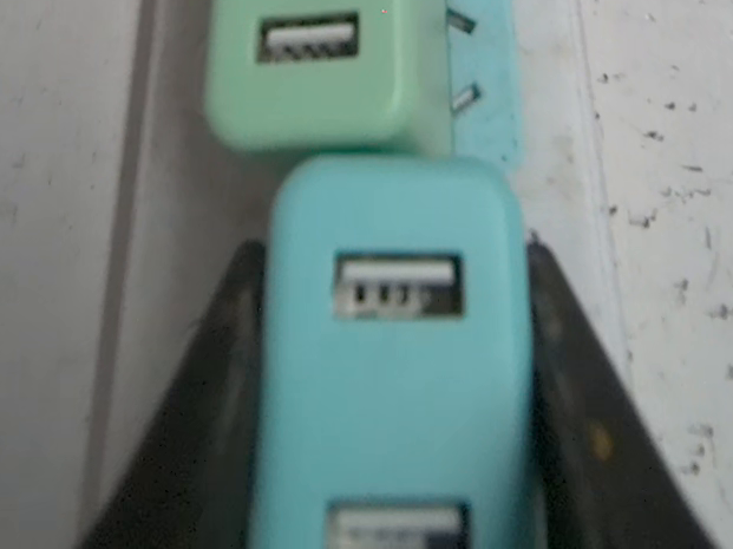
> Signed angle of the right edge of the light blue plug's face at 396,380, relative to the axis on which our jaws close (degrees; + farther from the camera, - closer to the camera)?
-4
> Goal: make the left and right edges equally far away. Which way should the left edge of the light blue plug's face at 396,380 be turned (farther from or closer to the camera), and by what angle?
turn it closer to the camera by 4 deg
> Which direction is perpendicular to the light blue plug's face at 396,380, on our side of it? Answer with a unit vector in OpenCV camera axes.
(-0.09, -0.01, -1.00)
